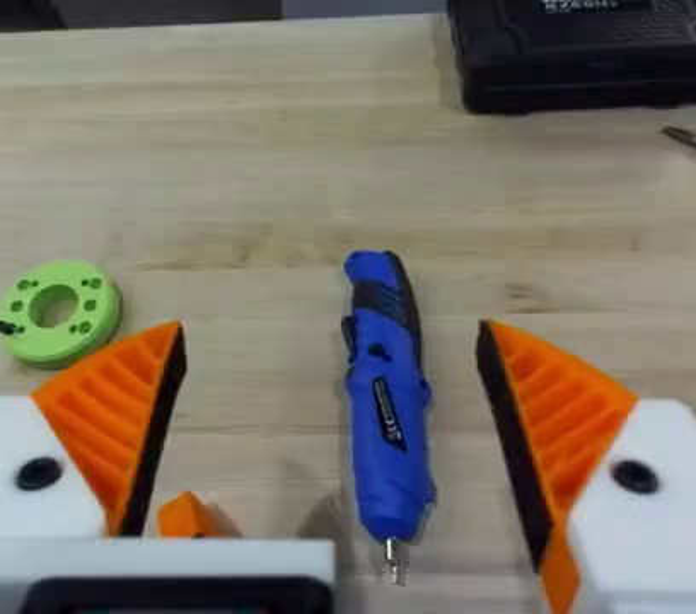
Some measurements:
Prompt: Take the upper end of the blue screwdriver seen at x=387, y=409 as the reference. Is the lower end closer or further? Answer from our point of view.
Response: Closer.

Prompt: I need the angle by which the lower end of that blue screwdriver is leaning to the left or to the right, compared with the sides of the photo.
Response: 3 degrees to the right.

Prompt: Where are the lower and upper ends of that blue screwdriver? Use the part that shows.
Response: x=397, y=584 and x=378, y=250

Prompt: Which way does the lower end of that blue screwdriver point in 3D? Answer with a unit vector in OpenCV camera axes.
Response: (0.02, 0.86, -0.51)

